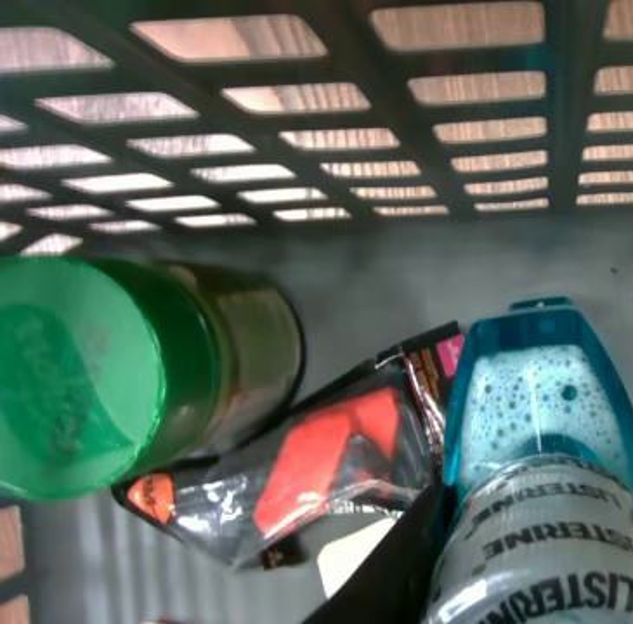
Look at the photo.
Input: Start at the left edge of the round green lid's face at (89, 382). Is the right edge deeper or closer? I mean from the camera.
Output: closer
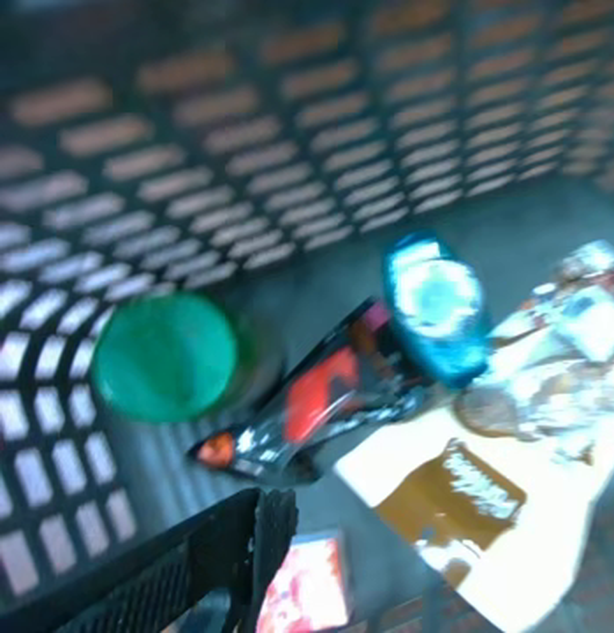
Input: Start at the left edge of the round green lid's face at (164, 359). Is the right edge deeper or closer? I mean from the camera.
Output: closer
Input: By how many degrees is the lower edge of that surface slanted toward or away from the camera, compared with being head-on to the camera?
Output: 1 degree toward
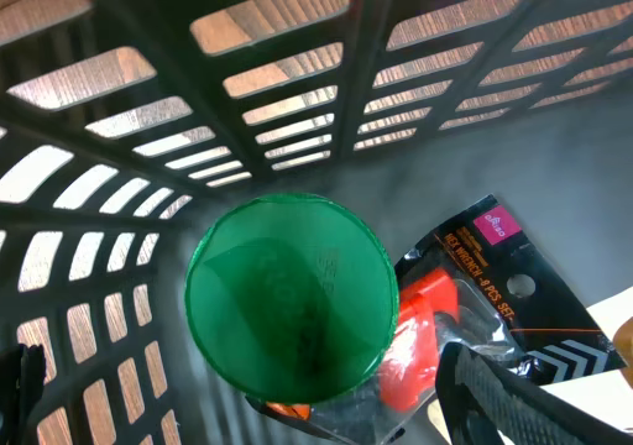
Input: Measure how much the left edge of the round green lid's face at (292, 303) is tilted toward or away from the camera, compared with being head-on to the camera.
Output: 4 degrees away
